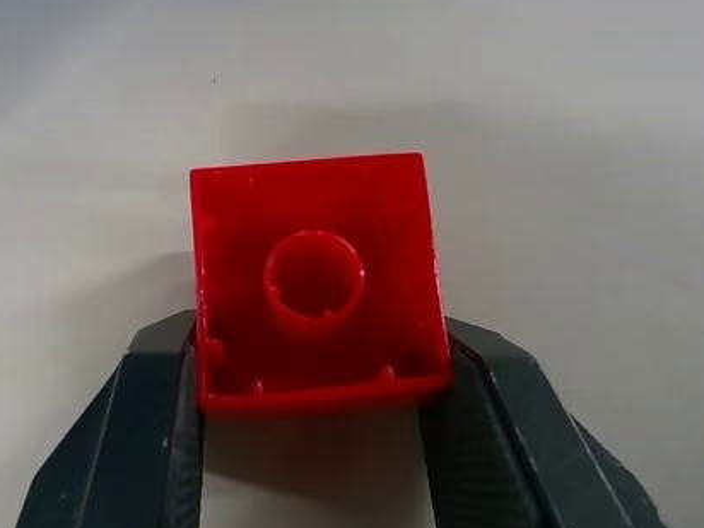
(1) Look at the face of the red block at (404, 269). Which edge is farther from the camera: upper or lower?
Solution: The upper edge
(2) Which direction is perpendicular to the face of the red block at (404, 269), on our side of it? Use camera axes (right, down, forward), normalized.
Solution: (0.01, -0.22, -0.98)
